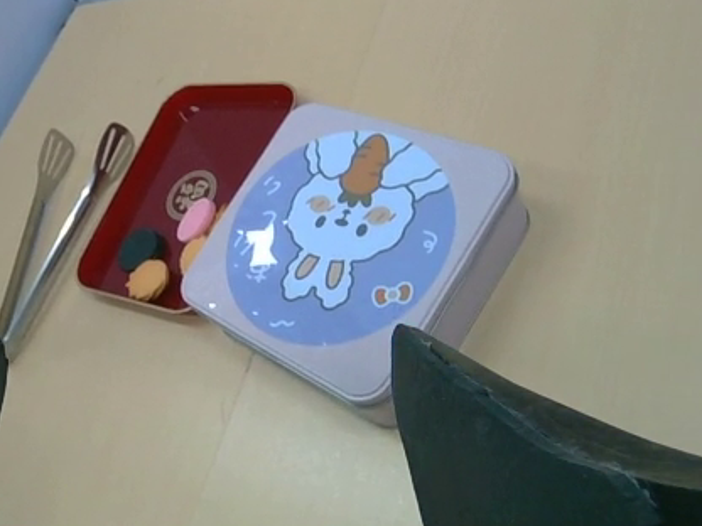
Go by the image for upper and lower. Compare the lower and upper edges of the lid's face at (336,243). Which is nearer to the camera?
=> Lower
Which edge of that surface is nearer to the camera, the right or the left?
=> Right
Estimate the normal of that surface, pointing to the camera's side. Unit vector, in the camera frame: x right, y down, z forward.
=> [-0.36, -0.44, -0.82]
